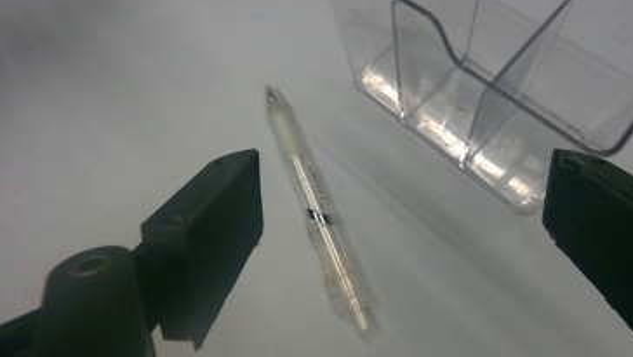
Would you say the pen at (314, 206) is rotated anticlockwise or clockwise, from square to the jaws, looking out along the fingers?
anticlockwise
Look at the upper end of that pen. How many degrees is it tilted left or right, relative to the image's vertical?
19° left
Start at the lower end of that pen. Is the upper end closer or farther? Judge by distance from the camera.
farther
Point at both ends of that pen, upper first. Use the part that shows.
(273, 84) and (358, 335)
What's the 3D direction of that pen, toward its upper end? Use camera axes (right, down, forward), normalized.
[-0.31, -0.88, 0.36]
